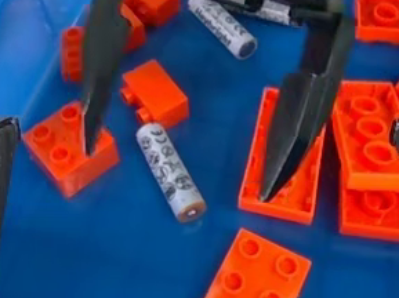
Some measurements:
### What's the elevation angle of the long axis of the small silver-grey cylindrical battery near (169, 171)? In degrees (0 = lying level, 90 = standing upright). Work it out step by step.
Ends: lower (194, 219); upper (145, 124)
Axis, upper to lower (right, down, forward): [0.44, 0.78, -0.45]
Up: [-0.03, -0.51, -0.86]
Result: 1 degree

